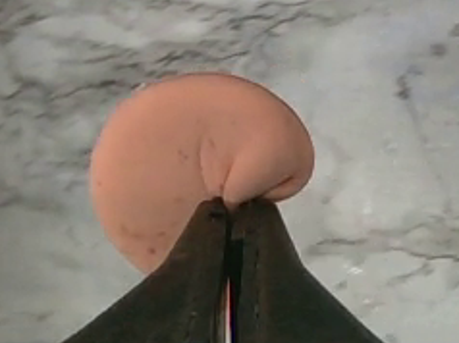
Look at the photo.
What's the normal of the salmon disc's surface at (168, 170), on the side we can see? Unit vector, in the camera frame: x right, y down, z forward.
x=-0.19, y=0.37, z=-0.91

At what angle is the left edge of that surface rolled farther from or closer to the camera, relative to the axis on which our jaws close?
Farther from the camera by 8 deg

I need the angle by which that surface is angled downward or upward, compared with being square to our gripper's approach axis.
Upward by 32 deg

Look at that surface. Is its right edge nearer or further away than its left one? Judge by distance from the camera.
Nearer

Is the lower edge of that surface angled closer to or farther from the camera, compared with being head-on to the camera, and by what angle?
Farther from the camera by 23 deg

